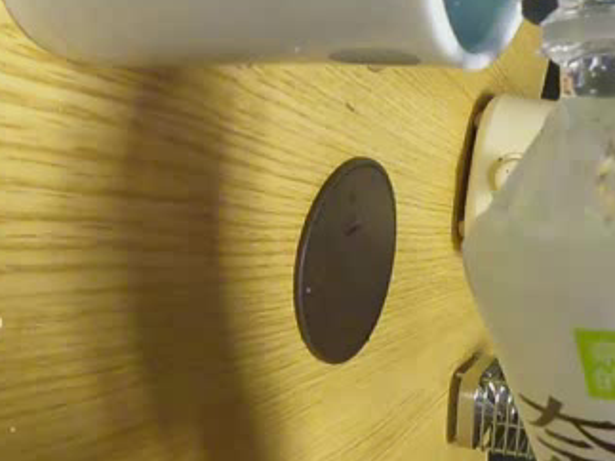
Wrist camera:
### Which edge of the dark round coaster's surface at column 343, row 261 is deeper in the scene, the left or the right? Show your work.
Normal (right, down, forward): x=0.84, y=0.18, z=-0.51
Result: right

